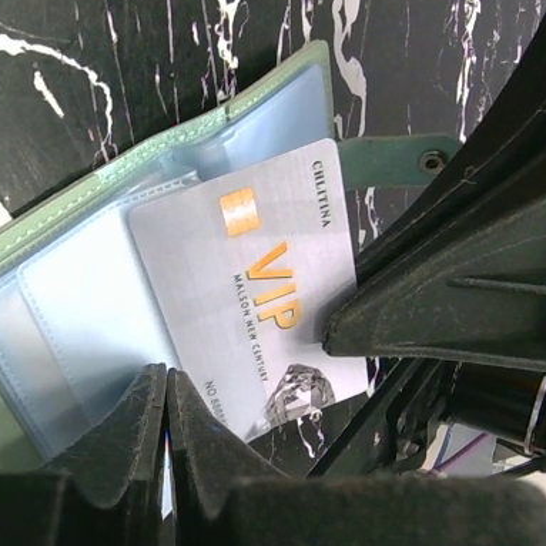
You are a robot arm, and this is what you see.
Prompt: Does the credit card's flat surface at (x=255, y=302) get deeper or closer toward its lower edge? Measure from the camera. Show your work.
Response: Normal (right, down, forward): (0.38, 0.39, -0.84)
Result: Deeper

